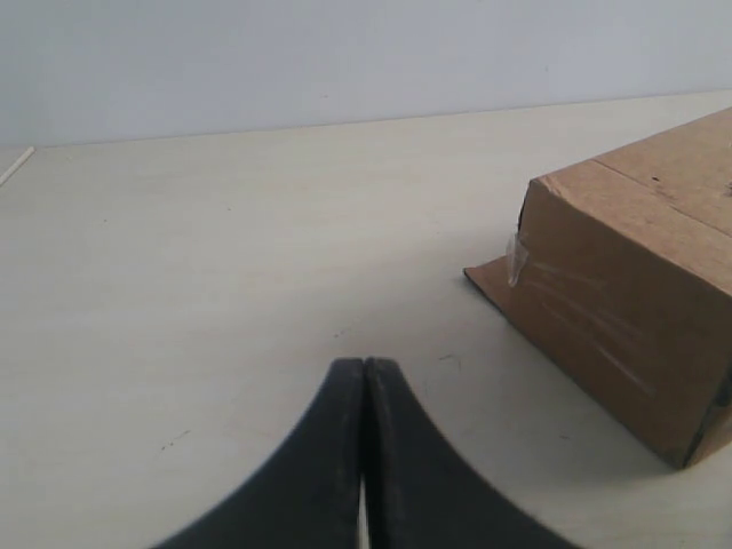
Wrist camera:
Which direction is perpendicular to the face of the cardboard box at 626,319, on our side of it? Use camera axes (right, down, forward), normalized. x=-0.89, y=0.27, z=-0.37
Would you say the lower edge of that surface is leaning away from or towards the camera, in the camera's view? Away from the camera.
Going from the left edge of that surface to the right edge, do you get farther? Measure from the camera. No.
